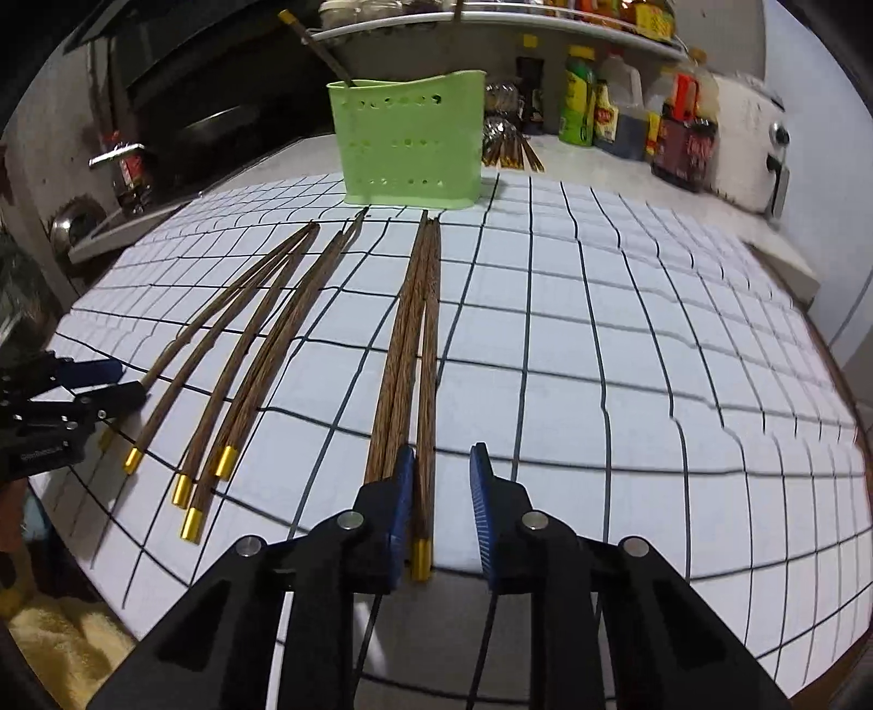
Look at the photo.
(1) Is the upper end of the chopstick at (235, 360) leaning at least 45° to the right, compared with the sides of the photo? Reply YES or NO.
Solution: NO
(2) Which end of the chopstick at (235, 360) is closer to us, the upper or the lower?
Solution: The lower end.
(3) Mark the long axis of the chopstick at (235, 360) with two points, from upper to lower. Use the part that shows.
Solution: (319, 226) and (177, 506)
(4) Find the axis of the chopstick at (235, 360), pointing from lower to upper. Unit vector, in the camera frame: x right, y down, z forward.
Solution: x=0.04, y=-0.73, z=0.68
